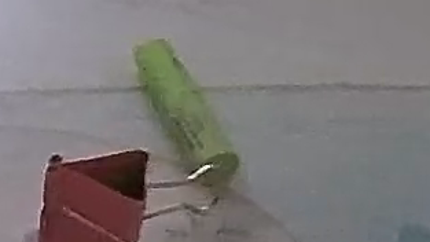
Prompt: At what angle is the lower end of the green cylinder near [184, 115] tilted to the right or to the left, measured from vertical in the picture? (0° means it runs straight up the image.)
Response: 30 deg to the right

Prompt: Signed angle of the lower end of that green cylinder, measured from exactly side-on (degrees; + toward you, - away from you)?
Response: 46

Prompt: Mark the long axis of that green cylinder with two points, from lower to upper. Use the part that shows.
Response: [226, 187] and [142, 42]

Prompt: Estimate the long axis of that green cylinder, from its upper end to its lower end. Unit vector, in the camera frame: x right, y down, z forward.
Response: [0.37, 0.61, -0.70]

